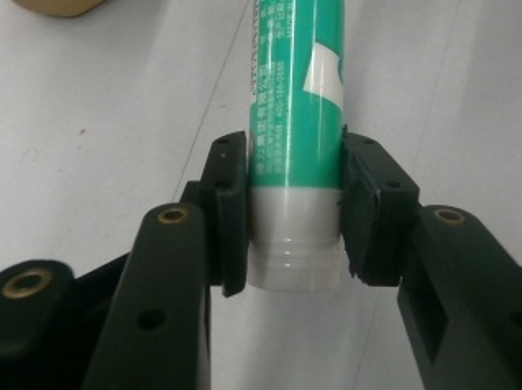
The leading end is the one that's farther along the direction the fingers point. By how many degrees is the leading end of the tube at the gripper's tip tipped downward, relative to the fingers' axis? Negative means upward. -73
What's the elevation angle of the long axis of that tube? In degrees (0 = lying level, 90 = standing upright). 10°.
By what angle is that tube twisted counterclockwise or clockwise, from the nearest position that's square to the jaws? 1° CW.
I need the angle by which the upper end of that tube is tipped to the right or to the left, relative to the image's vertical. 1° right.
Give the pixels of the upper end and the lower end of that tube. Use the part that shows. column 299, row 0 and column 293, row 291
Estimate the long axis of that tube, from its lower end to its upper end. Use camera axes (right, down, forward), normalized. (0.02, -1.00, 0.00)
